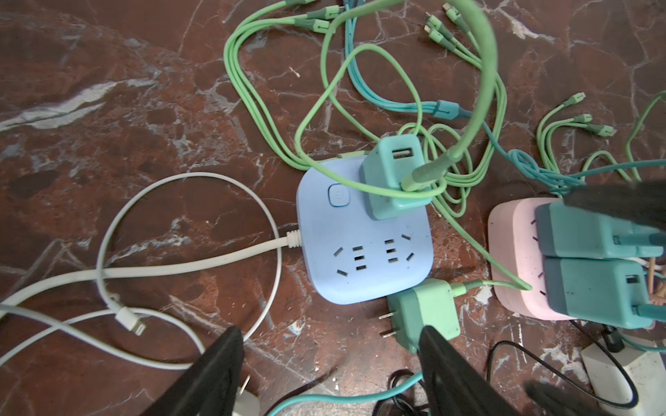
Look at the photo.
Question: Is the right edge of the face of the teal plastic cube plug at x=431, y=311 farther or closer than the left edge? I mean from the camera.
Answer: Farther.

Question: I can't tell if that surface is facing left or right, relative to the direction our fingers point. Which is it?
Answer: Right.

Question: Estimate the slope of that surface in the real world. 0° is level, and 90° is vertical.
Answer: 3°.

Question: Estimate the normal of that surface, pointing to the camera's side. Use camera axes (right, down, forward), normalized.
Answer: [0.26, -0.15, -0.95]

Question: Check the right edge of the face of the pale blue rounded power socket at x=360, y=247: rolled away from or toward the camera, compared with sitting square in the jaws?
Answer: Away.

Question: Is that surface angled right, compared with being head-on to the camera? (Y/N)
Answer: Y

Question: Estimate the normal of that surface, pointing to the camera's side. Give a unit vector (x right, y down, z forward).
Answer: [0.22, -0.16, -0.96]

